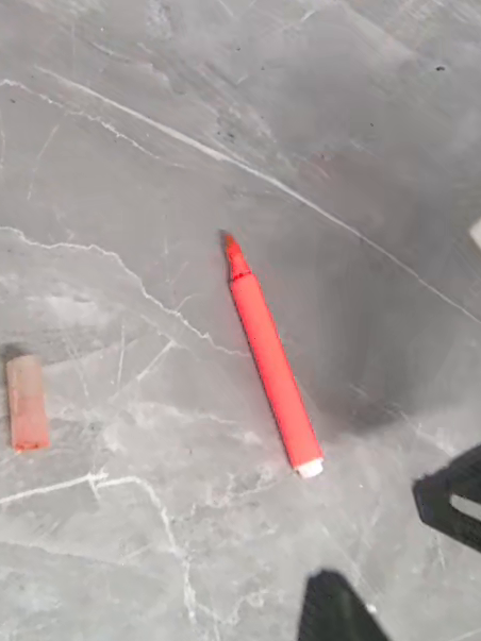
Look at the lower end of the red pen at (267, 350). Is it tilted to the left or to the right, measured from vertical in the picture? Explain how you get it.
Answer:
Ends: lower (312, 476); upper (226, 233)
Result: Right
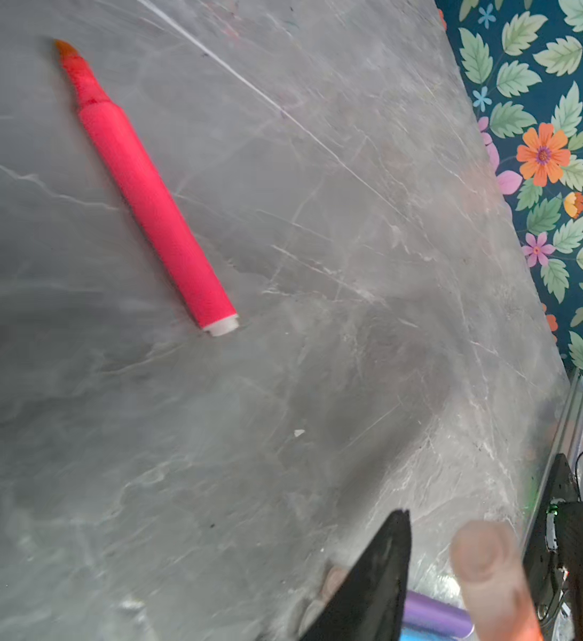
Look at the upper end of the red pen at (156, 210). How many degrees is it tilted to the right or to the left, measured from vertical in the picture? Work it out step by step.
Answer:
Ends: upper (56, 40); lower (226, 333)
Result: Left by 30°
